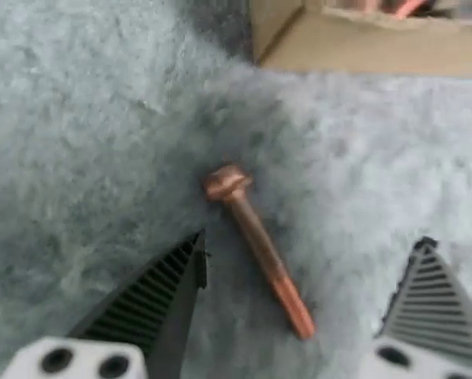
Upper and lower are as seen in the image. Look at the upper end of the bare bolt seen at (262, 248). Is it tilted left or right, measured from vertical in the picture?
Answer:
Left.
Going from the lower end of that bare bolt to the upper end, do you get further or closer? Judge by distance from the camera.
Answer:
Closer.
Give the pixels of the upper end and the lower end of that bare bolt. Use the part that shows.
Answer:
(218, 169) and (311, 337)
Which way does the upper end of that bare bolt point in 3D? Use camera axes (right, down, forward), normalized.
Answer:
x=-0.48, y=-0.87, z=-0.09
